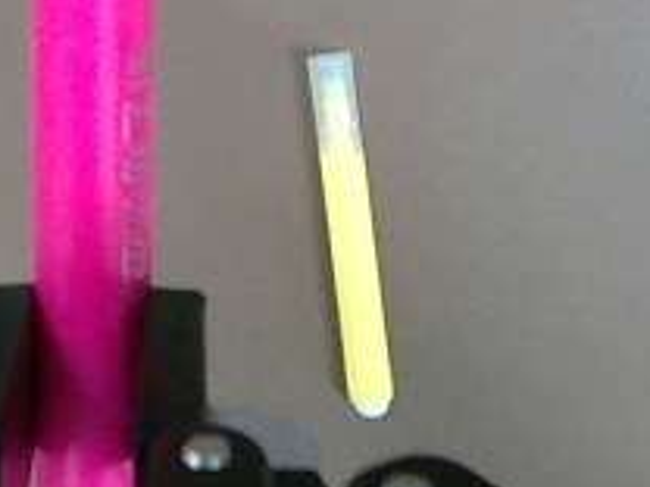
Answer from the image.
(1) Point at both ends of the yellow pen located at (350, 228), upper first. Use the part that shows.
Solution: (329, 52) and (372, 417)
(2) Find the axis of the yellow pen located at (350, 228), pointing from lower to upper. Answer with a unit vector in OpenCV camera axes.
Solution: x=-0.10, y=-0.93, z=-0.36
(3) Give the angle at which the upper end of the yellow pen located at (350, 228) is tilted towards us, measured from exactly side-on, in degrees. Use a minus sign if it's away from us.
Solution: 21
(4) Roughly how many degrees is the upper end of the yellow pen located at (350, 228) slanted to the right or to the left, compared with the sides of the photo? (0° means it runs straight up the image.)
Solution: Left by 7°
